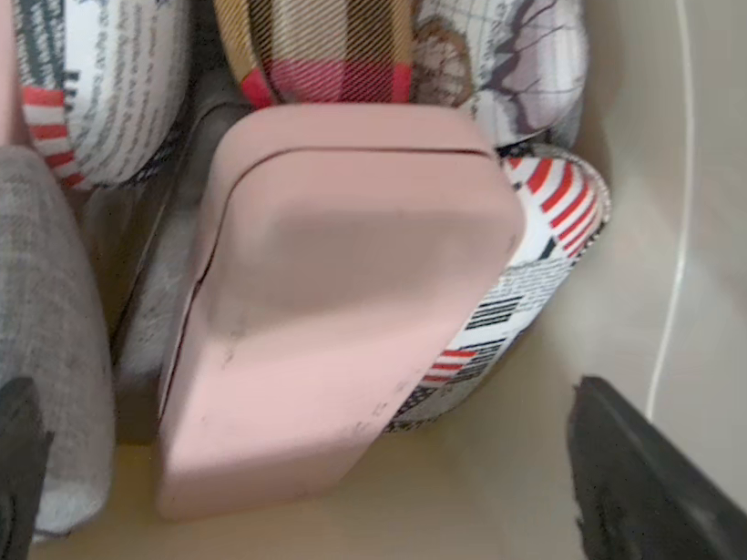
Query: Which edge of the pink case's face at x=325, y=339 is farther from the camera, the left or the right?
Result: The right edge
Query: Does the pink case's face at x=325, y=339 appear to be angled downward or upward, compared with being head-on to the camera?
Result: Downward
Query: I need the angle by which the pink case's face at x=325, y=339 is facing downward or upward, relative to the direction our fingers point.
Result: 8° downward
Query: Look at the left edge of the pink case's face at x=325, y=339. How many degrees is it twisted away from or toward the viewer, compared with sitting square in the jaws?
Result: 11° toward the viewer
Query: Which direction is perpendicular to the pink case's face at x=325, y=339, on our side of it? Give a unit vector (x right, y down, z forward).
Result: [0.26, 0.78, -0.56]
